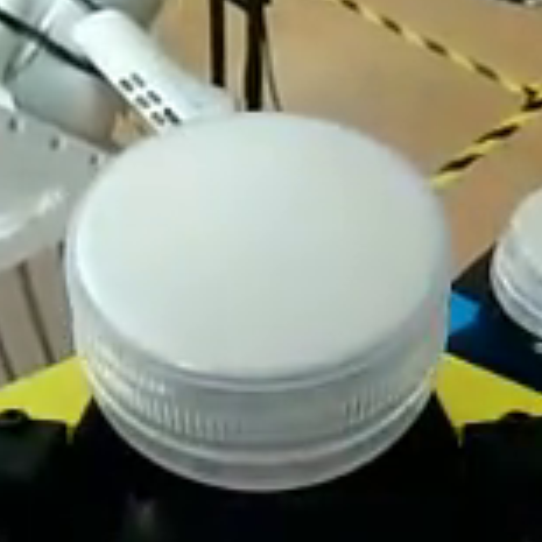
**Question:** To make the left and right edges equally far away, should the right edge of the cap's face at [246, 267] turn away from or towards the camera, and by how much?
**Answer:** turn it away from the camera by 3 deg

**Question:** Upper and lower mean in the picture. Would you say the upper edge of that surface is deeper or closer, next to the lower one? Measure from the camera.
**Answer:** deeper

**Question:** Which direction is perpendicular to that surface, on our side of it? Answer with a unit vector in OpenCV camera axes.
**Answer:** x=-0.01, y=-0.59, z=-0.81

